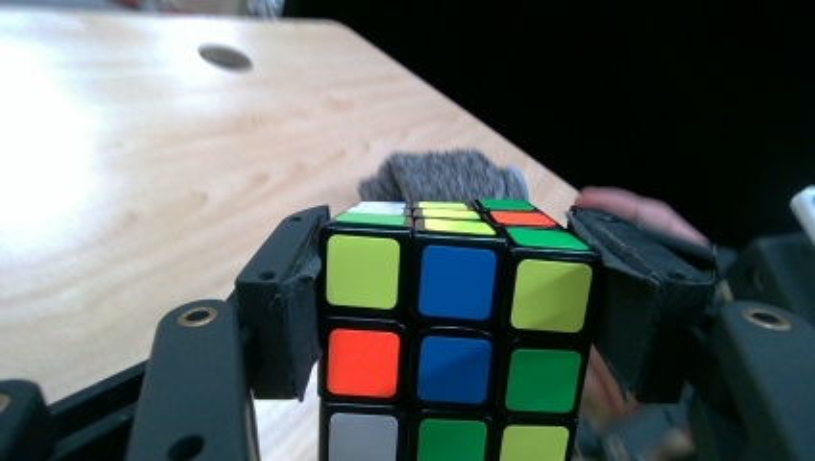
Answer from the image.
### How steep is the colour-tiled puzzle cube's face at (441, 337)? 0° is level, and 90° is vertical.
63°.

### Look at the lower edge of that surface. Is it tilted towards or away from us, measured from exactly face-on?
Away from us.

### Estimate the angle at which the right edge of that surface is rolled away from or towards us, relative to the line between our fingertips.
3° towards us.

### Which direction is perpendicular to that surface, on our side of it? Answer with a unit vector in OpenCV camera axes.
x=-0.06, y=0.16, z=-0.98

